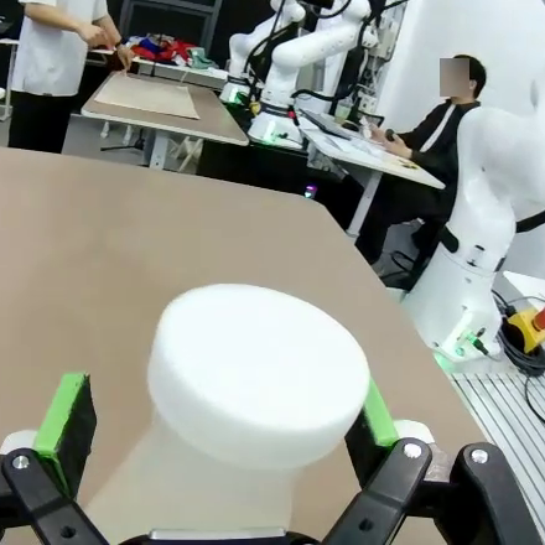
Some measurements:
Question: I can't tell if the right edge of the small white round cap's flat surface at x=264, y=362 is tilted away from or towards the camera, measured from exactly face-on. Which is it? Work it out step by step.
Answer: Normal (right, down, forward): [0.30, -0.83, -0.48]
Result: away

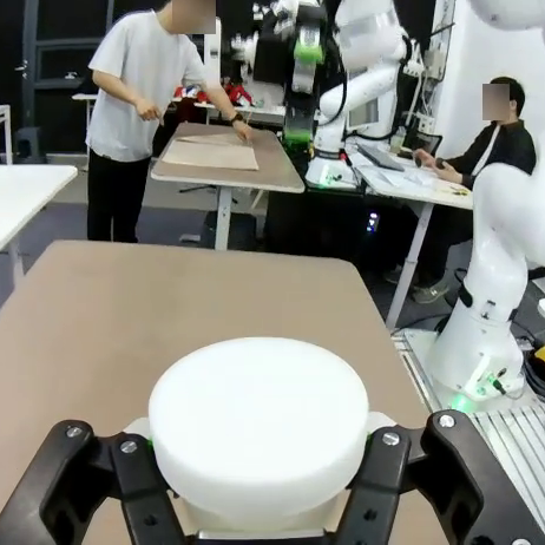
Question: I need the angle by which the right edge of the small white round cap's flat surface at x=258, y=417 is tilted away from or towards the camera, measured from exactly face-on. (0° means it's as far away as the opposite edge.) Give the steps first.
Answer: Normal (right, down, forward): [0.00, -0.87, -0.49]
Result: towards by 2°

